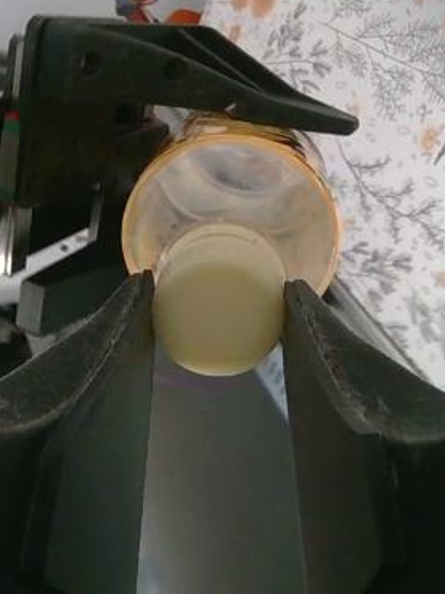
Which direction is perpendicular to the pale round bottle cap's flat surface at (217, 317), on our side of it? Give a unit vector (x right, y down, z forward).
[0.04, 0.40, -0.91]
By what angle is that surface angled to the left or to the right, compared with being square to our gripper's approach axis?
right by 3°
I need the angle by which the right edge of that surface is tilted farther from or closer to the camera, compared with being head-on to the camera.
farther by 2°
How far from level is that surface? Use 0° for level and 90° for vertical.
62°
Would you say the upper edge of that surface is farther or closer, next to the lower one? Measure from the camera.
closer
